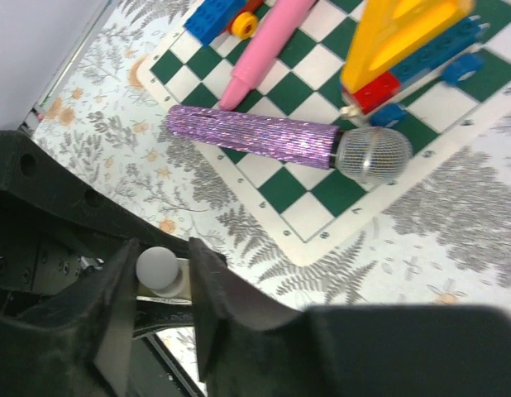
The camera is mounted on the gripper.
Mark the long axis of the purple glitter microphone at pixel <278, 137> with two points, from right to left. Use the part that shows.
<408, 163> and <166, 116>
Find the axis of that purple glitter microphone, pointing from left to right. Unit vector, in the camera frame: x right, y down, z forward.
x=0.89, y=0.28, z=-0.35
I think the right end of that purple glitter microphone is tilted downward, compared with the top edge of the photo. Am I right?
Yes
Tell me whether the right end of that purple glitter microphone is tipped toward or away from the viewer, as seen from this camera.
Toward the viewer
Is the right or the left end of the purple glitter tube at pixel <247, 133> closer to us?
The right end
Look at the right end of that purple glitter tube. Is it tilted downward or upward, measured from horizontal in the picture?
Downward
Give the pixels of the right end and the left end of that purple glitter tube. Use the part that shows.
<335, 151> and <166, 116>
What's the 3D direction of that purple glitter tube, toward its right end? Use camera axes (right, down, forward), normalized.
x=0.90, y=0.28, z=-0.33
